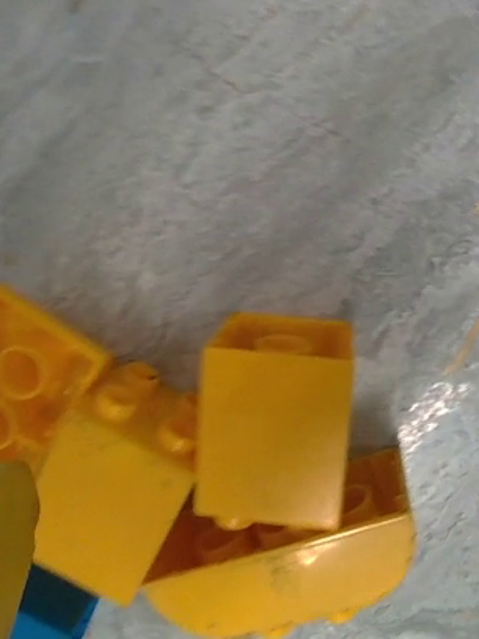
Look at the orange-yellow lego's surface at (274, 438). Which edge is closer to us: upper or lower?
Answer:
Upper
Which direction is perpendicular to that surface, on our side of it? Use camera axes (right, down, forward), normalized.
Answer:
(-0.14, 0.22, -0.96)
